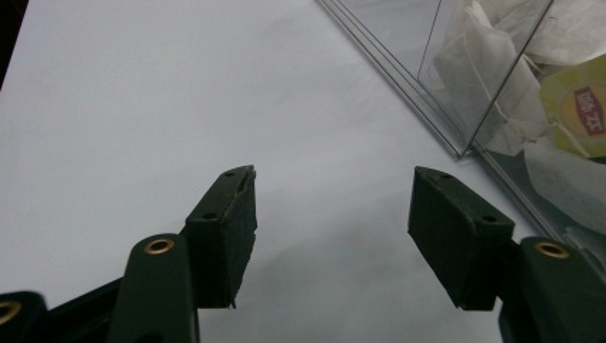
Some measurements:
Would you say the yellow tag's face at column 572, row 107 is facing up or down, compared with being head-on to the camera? down
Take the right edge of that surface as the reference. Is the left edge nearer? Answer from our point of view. no
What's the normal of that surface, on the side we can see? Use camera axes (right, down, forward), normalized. (-0.93, 0.26, -0.26)
